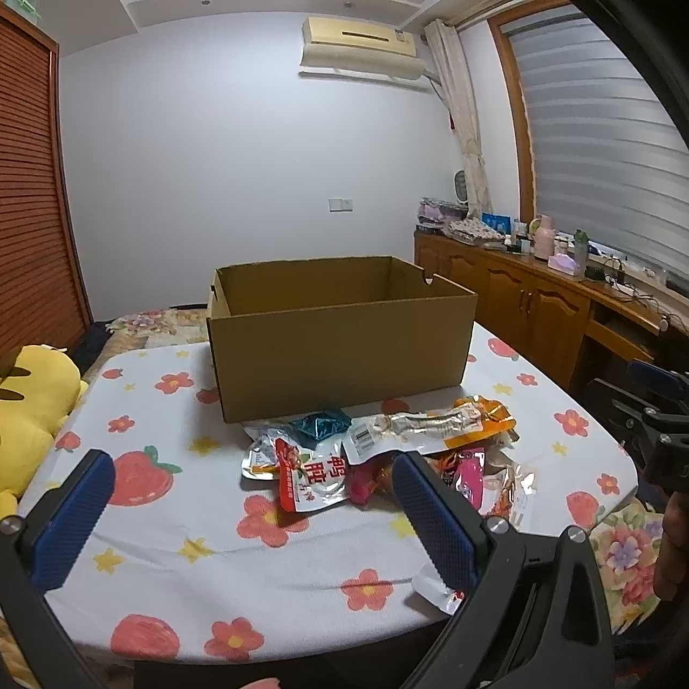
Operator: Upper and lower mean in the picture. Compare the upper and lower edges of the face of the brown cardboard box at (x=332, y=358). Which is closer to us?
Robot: The upper edge.
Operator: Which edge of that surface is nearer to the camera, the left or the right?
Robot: The left edge.
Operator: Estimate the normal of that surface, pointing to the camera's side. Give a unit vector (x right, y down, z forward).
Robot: (0.33, 0.45, -0.83)
